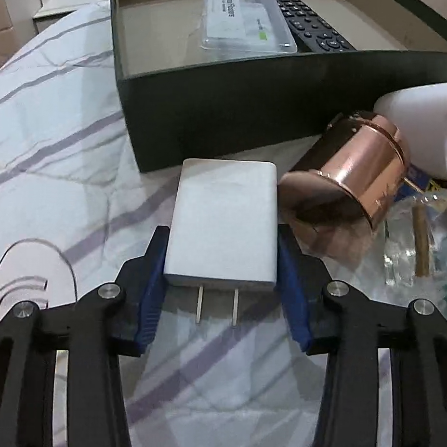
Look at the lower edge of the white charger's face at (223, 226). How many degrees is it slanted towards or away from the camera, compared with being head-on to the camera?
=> towards by 26 degrees
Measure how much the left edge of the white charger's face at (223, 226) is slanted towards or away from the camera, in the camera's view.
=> away by 1 degree
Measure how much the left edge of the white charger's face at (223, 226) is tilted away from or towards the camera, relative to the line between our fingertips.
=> away by 2 degrees
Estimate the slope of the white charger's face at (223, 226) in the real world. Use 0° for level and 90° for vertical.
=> 5 degrees
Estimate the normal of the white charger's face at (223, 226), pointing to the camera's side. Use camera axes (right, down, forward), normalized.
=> x=-0.01, y=-0.44, z=-0.90
